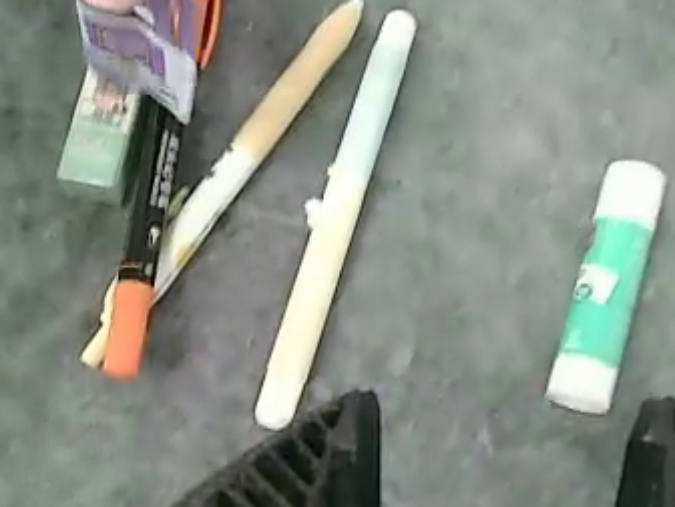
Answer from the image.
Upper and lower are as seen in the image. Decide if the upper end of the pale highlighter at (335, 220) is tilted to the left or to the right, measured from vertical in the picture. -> right
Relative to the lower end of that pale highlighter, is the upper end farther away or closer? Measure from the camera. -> farther away
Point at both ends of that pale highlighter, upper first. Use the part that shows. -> (402, 10) and (268, 428)
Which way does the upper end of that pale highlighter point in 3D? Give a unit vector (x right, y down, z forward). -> (0.29, -0.90, 0.32)
